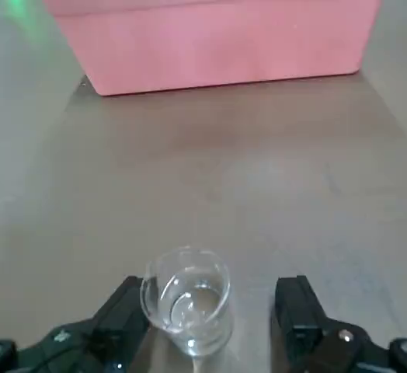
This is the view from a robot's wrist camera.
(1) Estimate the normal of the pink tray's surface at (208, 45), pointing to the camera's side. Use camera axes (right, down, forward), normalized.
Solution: (-0.02, 0.79, -0.62)
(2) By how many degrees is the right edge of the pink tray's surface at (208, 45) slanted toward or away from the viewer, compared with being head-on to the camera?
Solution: toward the viewer by 1 degree
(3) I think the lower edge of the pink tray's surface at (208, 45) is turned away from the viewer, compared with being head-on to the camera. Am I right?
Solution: yes
